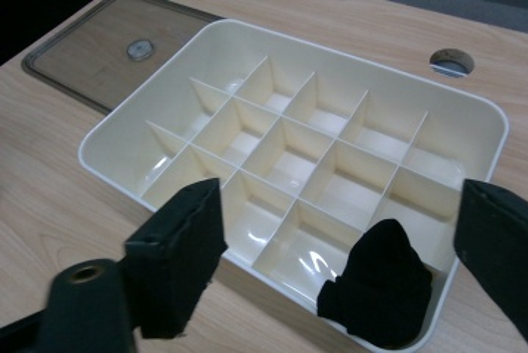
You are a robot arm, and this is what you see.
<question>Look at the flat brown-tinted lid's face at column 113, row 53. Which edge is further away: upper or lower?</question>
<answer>upper</answer>
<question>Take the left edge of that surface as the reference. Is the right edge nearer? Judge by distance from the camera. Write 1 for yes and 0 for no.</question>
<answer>1</answer>
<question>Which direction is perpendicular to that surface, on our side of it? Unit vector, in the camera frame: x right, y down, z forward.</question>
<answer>x=-0.21, y=-0.50, z=-0.84</answer>
